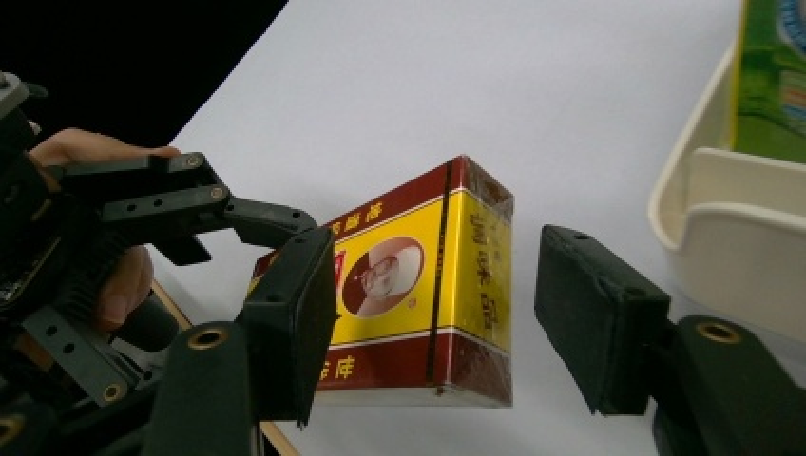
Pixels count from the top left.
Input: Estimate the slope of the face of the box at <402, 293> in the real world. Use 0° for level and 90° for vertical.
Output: 15°
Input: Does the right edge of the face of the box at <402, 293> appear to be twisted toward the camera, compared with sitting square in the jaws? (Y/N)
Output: Y
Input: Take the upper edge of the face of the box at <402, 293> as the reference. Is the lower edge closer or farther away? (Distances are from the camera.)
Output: Closer
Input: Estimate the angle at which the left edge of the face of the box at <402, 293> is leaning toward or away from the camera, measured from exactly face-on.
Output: Away from the camera by 46°
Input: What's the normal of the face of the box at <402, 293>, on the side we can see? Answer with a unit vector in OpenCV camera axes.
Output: (-0.68, -0.42, -0.60)
